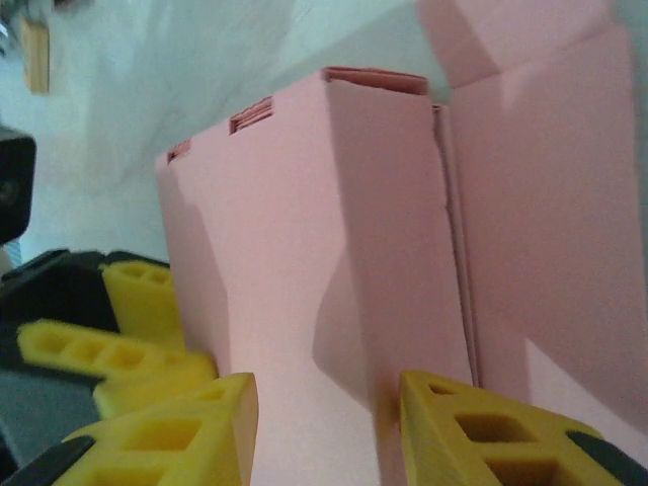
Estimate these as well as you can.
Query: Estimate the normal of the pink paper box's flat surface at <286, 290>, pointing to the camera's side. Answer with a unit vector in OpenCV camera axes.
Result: x=-0.70, y=0.14, z=-0.70
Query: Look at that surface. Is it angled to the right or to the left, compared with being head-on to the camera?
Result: left
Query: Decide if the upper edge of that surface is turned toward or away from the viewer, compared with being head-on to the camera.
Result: toward
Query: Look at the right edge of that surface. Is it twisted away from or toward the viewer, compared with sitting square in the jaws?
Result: toward
